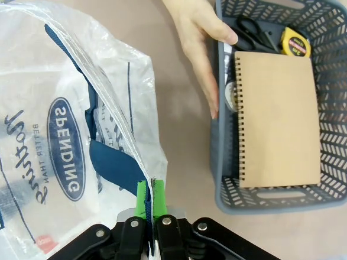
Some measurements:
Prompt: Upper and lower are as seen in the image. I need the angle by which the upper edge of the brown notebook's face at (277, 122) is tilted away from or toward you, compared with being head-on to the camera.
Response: 0 deg

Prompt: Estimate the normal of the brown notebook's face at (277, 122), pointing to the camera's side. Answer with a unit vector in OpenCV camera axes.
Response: [-0.06, 0.03, -1.00]

